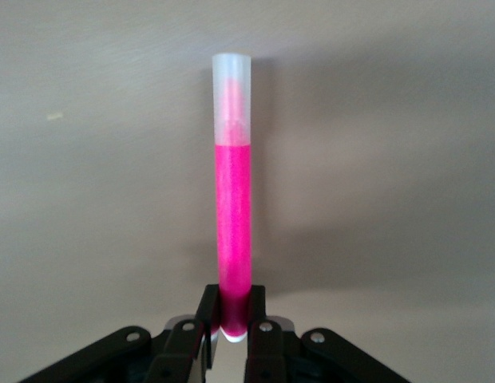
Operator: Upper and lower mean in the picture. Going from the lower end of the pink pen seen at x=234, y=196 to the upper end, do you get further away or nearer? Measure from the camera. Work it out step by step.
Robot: Ends: upper x=233, y=53; lower x=234, y=341
Axis, lower to upper (right, down, forward): (0.01, -0.97, -0.23)
Result: nearer
